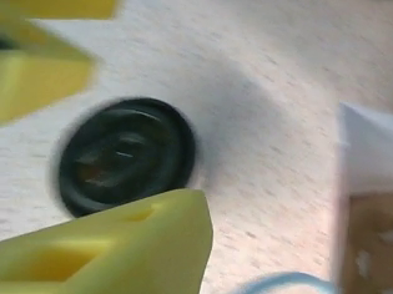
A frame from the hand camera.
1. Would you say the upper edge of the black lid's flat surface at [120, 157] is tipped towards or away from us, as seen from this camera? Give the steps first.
Normal (right, down, forward): (-0.26, -0.24, -0.94)
Result: away from us
